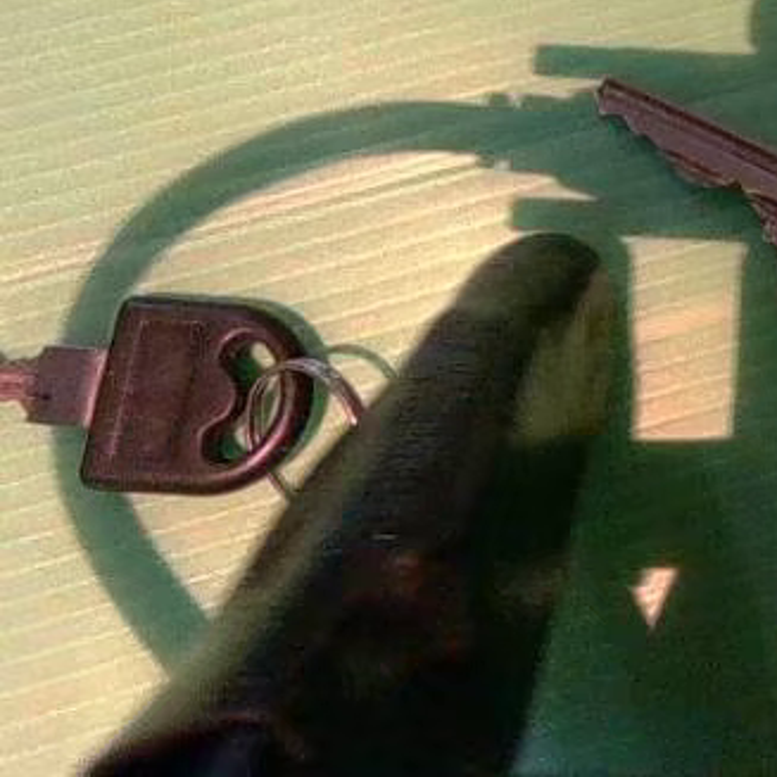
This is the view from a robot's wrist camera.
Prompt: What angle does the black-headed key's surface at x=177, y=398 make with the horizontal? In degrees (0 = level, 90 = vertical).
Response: 7°

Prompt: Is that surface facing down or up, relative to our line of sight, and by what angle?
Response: 8° up

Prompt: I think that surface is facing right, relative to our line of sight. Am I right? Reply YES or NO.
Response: NO

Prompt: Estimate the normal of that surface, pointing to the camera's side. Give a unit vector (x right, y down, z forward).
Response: x=-0.26, y=-0.12, z=-0.96

